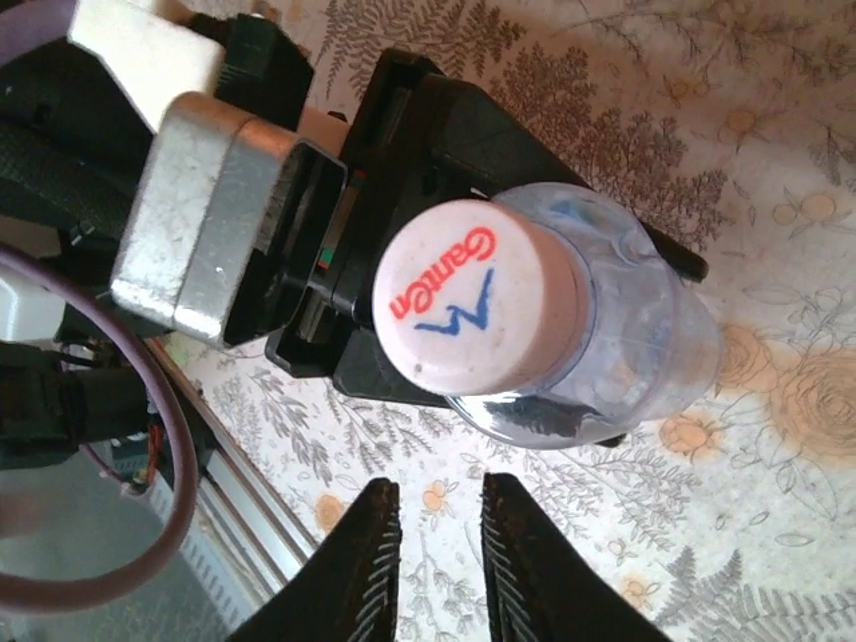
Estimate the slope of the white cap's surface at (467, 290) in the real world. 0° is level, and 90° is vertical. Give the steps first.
Normal (right, down, forward): (-0.47, -0.08, -0.88)
Up: (-0.56, 0.00, -0.83)
Result: 8 degrees
